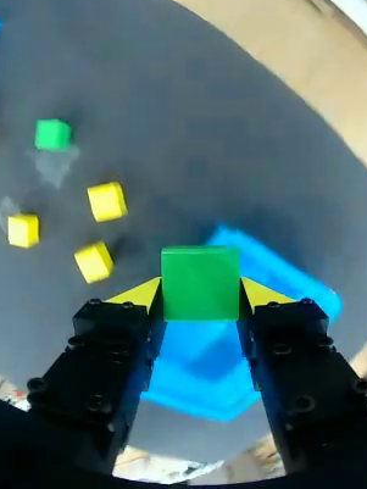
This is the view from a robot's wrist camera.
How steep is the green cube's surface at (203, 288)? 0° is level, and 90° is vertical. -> 17 degrees.
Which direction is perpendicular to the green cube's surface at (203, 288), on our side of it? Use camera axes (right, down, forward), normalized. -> [0.00, -0.02, -1.00]
